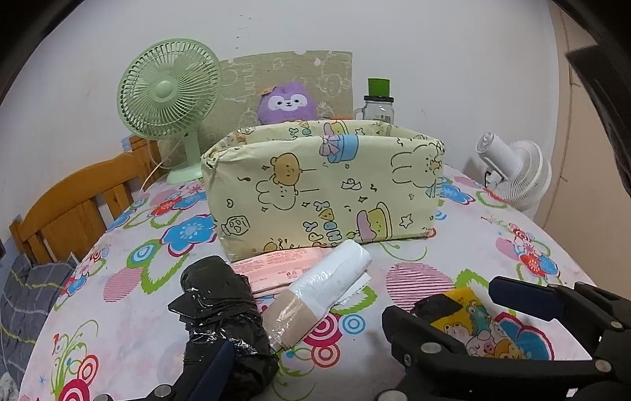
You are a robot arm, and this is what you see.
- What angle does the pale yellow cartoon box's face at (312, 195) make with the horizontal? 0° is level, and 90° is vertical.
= 89 degrees
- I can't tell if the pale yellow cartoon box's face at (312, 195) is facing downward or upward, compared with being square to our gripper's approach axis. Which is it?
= down
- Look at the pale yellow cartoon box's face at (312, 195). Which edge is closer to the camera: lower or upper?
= upper
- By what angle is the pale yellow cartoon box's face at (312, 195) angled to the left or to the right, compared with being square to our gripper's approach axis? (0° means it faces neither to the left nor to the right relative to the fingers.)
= right by 11 degrees
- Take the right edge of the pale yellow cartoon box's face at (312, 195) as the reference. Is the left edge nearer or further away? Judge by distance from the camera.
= nearer
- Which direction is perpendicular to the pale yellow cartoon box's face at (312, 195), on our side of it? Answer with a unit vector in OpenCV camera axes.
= [0.16, 0.42, -0.89]
